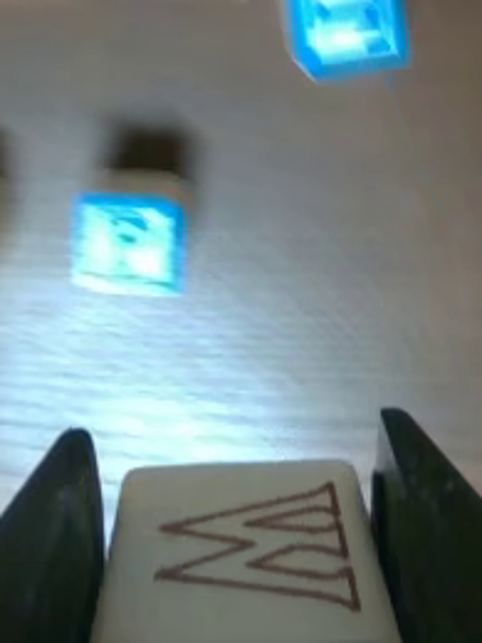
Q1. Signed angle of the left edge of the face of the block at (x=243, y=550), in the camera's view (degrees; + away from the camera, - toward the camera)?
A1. 4

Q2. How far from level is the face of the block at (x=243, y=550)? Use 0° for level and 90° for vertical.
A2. 88°

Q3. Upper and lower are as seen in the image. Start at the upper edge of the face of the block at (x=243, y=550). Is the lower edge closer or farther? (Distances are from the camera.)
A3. closer

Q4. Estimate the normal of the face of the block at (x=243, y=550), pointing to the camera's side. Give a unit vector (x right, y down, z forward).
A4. [-0.05, -0.90, -0.43]

